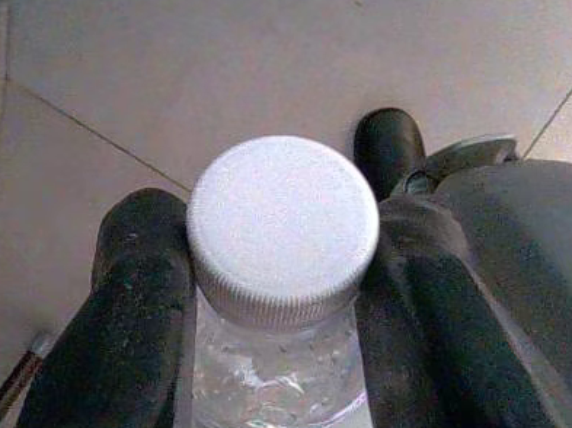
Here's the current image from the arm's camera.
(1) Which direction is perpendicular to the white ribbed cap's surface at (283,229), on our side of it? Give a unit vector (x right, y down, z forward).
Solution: (0.10, -0.44, -0.89)
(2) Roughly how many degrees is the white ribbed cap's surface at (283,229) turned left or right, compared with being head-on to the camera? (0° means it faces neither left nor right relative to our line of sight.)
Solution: right by 6 degrees
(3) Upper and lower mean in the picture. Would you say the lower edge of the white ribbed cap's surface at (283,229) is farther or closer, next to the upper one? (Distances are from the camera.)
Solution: closer
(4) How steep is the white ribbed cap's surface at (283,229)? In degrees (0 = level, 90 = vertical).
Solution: 38 degrees
